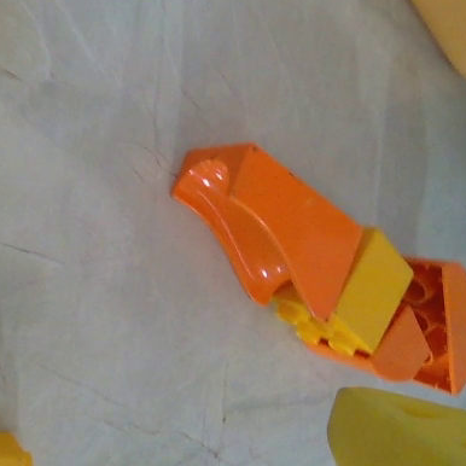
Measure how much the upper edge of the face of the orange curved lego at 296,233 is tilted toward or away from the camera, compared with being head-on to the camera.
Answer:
8 deg toward.
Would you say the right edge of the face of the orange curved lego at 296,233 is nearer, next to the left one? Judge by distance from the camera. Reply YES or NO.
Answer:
NO
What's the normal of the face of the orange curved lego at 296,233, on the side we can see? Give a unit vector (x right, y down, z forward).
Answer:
x=0.67, y=0.10, z=-0.74
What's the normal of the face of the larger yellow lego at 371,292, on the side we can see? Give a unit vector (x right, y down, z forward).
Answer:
x=0.66, y=0.08, z=-0.74
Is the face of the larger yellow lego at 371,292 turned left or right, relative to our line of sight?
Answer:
Right.
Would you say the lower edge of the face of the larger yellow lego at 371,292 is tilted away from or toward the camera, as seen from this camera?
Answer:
Away.
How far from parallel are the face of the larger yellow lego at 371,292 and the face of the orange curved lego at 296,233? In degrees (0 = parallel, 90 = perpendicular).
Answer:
1 deg.
